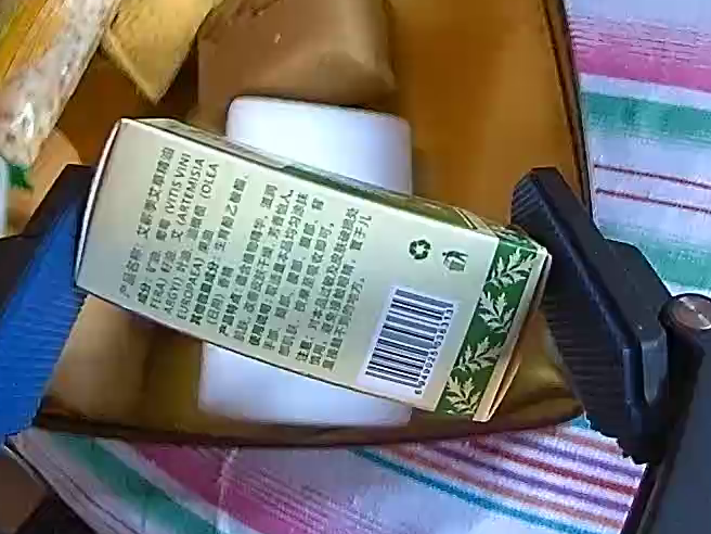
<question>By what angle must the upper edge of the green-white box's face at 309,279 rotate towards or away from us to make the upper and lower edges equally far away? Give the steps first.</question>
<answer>Normal (right, down, forward): (0.00, 0.06, -1.00)
Result: Turn it away from us by 5°.</answer>
